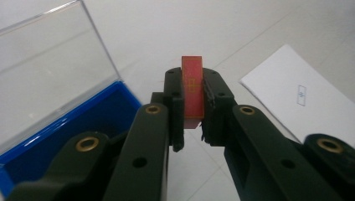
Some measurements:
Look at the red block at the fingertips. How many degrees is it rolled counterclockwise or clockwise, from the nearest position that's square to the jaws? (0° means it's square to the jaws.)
3° counterclockwise
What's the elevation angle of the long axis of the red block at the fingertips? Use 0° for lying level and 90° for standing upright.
10°
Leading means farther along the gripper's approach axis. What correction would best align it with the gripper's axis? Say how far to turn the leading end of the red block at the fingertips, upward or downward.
turn it 59° downward
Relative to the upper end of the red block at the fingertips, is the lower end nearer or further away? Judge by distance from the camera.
nearer
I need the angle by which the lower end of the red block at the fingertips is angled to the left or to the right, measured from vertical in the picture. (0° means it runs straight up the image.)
4° to the right
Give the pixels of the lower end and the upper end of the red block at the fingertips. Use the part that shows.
196,128 and 191,55
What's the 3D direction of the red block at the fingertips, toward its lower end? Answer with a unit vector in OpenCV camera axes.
x=0.05, y=0.97, z=-0.24
